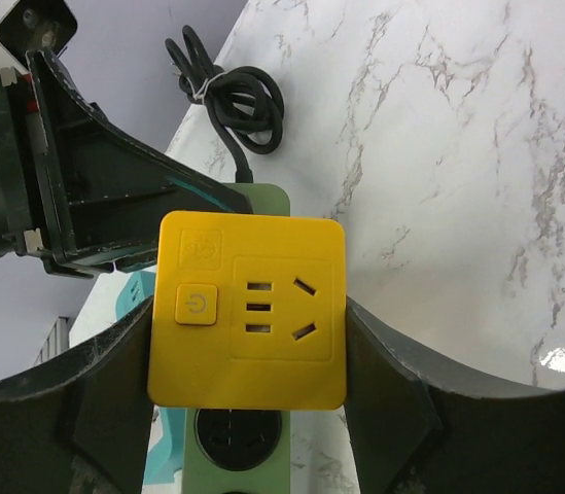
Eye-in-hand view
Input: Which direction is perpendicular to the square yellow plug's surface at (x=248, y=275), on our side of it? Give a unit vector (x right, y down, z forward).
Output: (0.12, -0.22, -0.97)
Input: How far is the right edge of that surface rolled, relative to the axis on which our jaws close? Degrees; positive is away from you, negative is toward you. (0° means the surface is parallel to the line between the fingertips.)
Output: 3
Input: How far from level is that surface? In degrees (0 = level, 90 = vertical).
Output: 53°.
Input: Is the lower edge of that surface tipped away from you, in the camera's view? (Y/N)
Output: N
